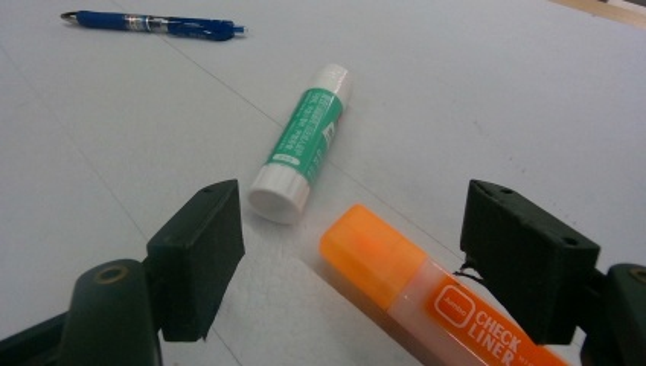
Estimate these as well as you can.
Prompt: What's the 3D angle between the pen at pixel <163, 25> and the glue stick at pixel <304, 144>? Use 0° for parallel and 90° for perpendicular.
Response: 80 deg

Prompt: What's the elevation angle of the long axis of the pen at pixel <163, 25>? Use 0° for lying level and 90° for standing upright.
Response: 0 deg

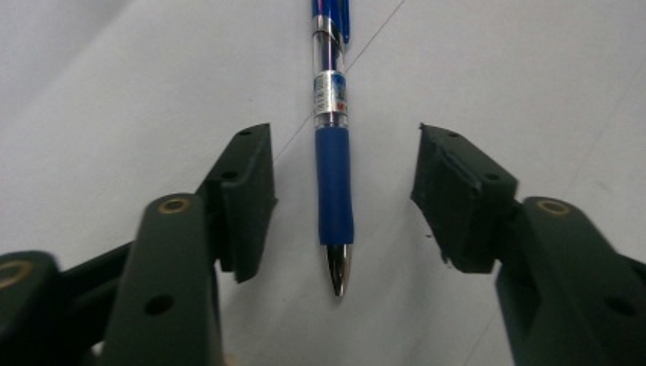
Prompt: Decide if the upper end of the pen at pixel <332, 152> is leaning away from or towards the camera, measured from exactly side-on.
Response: away from the camera

